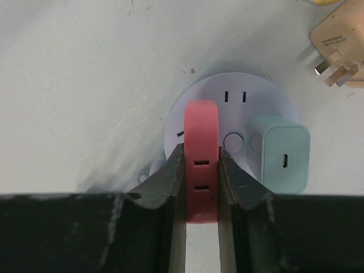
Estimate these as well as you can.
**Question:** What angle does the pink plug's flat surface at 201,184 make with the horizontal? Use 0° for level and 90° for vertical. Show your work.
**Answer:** Normal (right, down, forward): x=-0.06, y=0.25, z=-0.97
Up: x=-0.05, y=0.21, z=-0.98
Result: 2 degrees

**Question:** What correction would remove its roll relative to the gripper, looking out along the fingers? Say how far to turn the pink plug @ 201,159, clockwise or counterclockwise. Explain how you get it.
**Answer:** Ends: upper 200,100; lower 202,223
Axis, lower to upper (right, down, forward): x=-0.03, y=-0.98, z=-0.19
Fingers: x=0.06, y=-0.81, z=0.59
Result: turn it 1 degree clockwise

